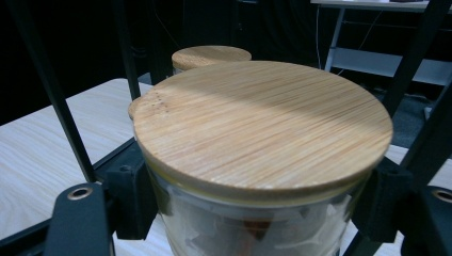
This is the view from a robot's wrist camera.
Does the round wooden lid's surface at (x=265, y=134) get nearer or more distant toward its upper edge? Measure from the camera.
More distant.
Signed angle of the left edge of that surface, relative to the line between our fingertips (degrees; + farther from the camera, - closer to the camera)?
0
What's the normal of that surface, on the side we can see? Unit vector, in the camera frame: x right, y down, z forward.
(0.00, -0.81, -0.58)
